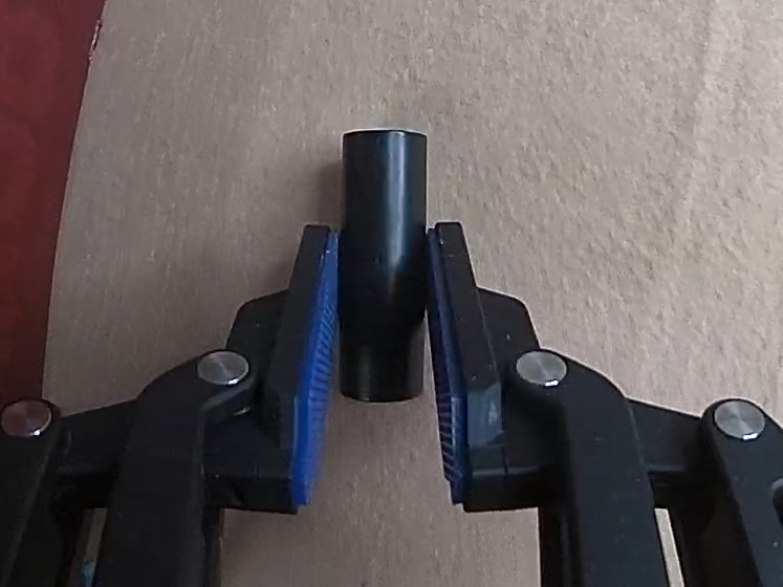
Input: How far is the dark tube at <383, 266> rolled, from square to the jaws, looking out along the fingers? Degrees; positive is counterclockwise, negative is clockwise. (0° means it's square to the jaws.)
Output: -1
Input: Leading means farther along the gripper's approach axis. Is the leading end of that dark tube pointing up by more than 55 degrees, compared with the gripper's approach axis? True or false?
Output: true
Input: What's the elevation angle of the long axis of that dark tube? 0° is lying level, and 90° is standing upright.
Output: 4 degrees
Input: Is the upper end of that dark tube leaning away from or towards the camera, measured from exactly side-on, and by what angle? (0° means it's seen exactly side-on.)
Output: 6 degrees towards the camera
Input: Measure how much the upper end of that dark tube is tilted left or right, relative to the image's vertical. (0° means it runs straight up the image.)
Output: 1 degree right
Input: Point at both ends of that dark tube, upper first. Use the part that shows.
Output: <386, 130> and <379, 402>
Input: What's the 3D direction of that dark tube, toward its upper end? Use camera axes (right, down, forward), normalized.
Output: x=0.02, y=-0.99, z=-0.14
